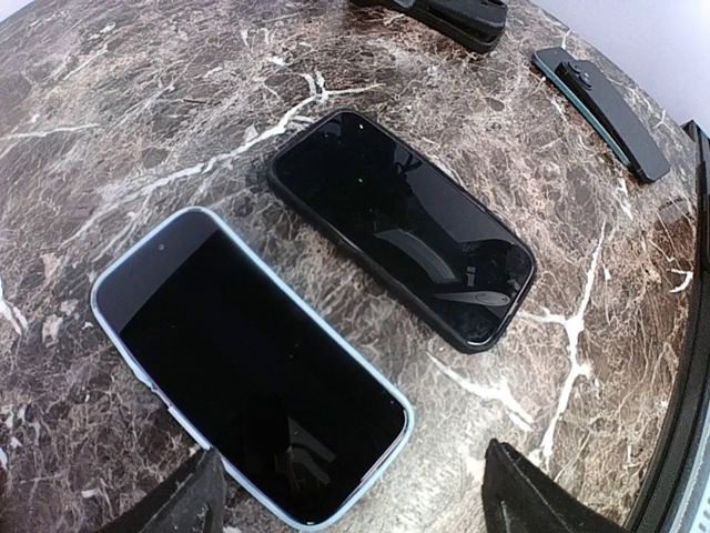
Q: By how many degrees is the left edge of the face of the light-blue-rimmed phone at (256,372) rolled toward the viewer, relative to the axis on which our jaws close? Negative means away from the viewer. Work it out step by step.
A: Normal (right, down, forward): (0.19, -0.37, -0.91)
Line between the fingertips: (1.00, -0.02, 0.01)
Result: 11
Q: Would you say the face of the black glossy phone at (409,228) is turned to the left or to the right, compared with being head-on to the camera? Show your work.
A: Normal (right, down, forward): (0.18, -0.37, -0.91)
Result: Right
